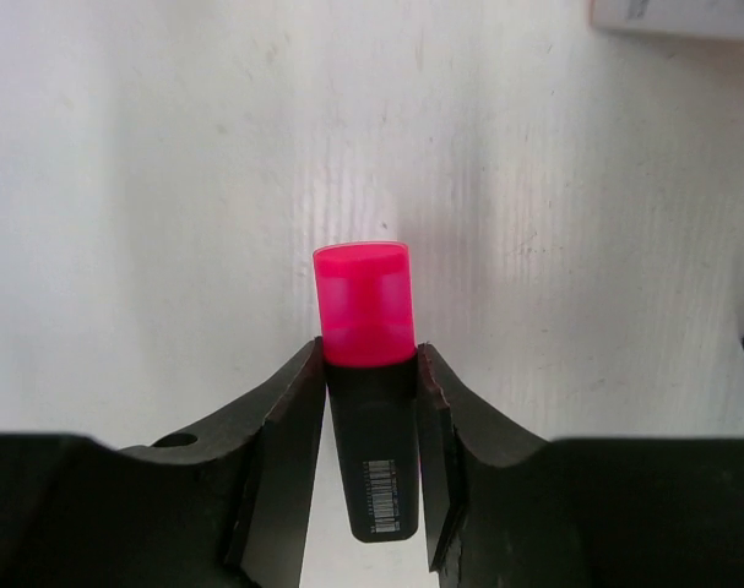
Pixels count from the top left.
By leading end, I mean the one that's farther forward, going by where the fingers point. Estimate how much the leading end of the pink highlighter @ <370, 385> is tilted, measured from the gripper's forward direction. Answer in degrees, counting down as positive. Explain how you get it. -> Ends: upper <357, 243>; lower <385, 540>
Axis, lower to upper (right, down, forward): [-0.08, -0.94, -0.33]
Fingers: [0.03, -0.77, 0.64]
Result: -60
